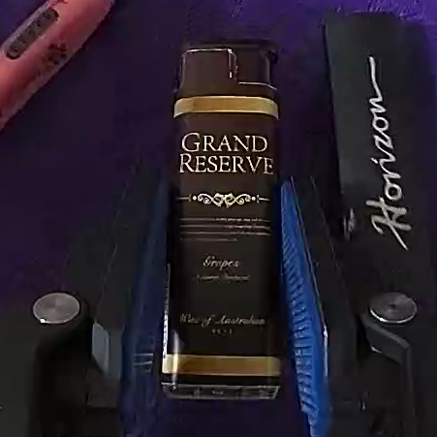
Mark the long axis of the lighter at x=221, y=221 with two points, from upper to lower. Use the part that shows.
x=227, y=40 and x=214, y=401
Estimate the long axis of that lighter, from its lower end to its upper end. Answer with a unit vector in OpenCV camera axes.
x=0.04, y=-0.97, z=0.25
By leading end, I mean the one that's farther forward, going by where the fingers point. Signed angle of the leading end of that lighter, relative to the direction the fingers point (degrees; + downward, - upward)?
-44
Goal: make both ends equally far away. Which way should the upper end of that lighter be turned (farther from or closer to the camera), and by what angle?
Turn it closer to the camera by 15 deg.
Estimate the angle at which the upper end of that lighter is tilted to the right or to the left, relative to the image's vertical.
To the right by 2 deg.
